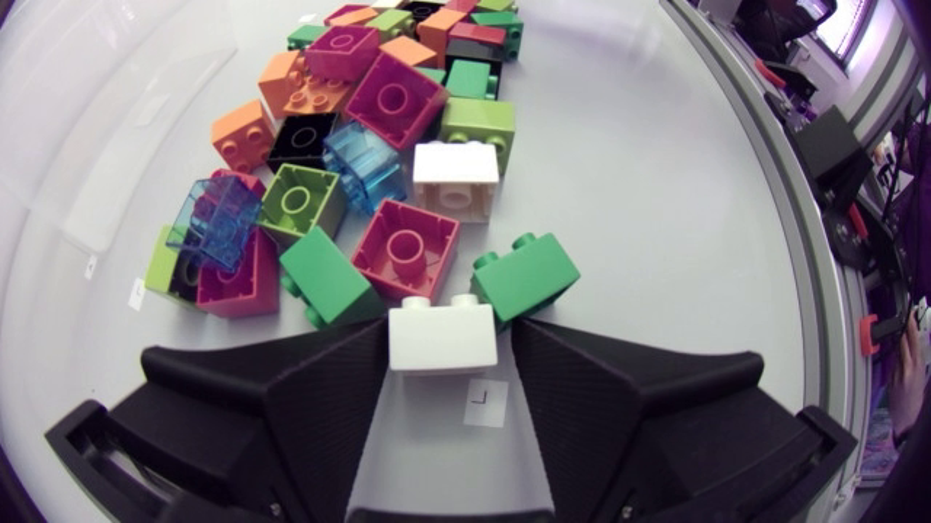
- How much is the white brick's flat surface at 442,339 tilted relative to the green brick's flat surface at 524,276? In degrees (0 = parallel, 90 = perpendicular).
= 2 deg
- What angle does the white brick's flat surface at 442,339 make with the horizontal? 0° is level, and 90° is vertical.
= 4 deg
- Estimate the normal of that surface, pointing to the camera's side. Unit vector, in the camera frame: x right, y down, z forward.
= x=0.02, y=-0.33, z=-0.95
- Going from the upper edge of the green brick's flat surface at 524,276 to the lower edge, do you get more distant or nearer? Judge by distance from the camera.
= Nearer
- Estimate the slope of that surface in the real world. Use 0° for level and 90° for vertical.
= 2 deg
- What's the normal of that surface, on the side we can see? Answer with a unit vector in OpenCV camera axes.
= x=0.05, y=-0.35, z=-0.94
